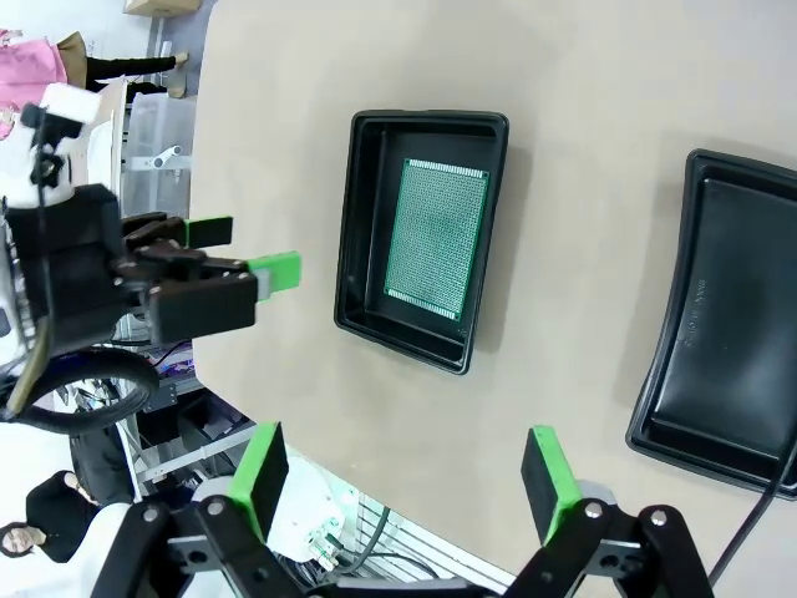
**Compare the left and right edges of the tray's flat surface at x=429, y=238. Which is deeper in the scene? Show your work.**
Normal (right, down, forward): x=-0.60, y=0.14, z=-0.79
Result: Left

